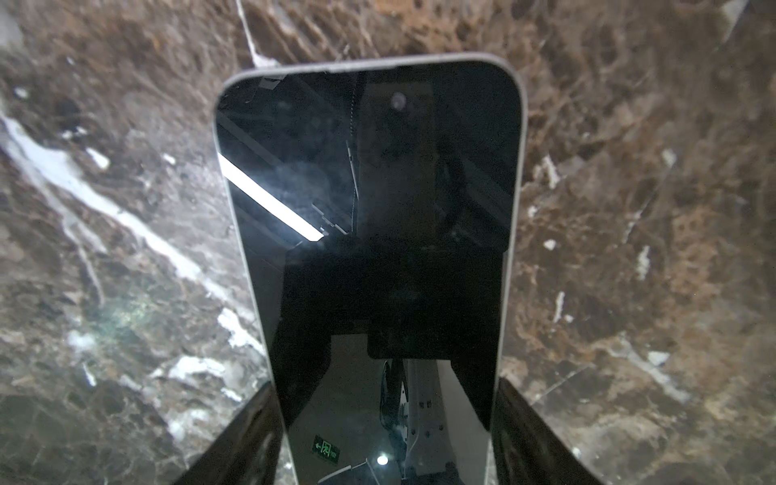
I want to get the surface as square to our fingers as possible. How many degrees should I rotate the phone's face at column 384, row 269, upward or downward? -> Turn it downward by 10°
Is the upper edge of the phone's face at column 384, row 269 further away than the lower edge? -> Nope
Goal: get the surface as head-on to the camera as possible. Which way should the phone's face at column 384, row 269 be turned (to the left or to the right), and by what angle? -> Turn it to the right by 1°
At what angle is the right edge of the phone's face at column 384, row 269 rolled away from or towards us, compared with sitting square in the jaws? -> 0°
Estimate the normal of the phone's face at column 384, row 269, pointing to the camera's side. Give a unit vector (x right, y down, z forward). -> [0.00, 0.30, -0.96]
